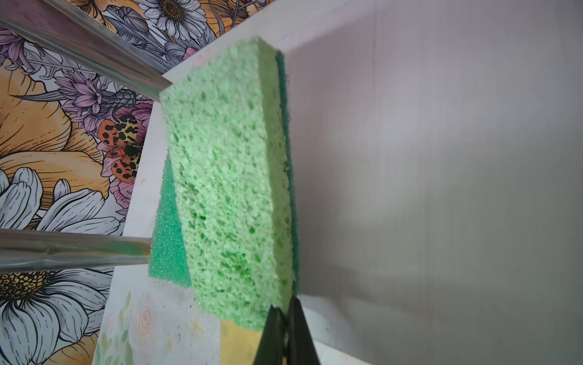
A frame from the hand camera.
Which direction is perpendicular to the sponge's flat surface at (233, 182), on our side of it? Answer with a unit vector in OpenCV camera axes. x=-0.48, y=0.14, z=-0.87
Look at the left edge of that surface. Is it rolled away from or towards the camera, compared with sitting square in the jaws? Away.
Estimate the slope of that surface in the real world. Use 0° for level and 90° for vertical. 22°.
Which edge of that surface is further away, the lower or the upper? Lower.
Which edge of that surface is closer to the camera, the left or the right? Right.
